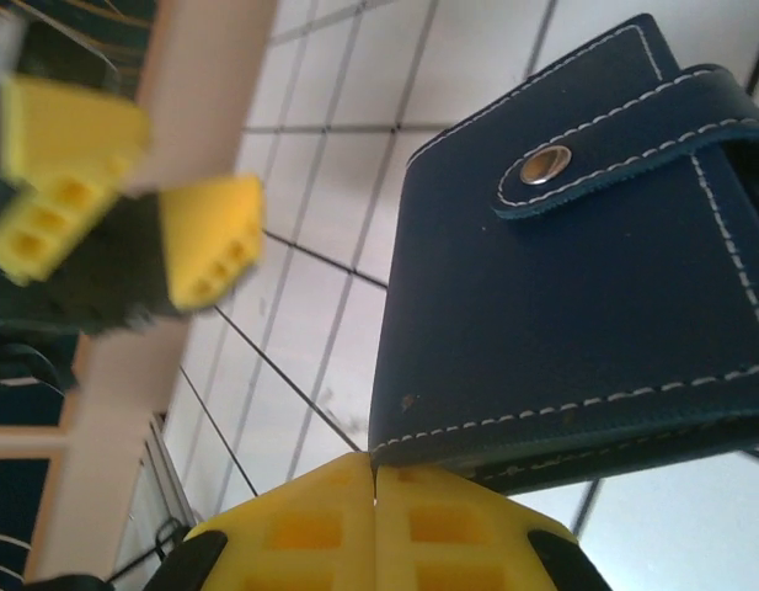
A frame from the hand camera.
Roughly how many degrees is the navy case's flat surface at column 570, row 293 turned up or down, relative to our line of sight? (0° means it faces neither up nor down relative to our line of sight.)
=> up by 34 degrees
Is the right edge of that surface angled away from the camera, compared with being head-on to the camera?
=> no
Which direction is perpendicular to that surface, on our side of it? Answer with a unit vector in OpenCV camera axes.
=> [-0.62, -0.51, -0.59]
